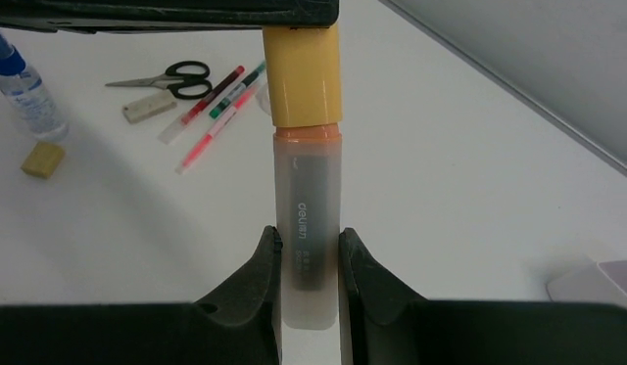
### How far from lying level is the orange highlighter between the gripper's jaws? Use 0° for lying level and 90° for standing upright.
45°

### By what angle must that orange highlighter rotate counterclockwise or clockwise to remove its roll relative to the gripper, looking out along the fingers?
0°

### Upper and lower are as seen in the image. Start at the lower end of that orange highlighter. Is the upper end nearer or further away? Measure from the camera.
nearer

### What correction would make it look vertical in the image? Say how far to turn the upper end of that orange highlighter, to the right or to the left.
turn it right by 1°

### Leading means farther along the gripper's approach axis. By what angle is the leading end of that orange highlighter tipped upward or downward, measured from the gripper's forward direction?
up by 57°

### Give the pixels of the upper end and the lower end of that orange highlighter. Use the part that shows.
(305, 26) and (308, 329)

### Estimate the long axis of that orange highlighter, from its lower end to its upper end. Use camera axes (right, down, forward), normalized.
(-0.01, -0.96, -0.27)

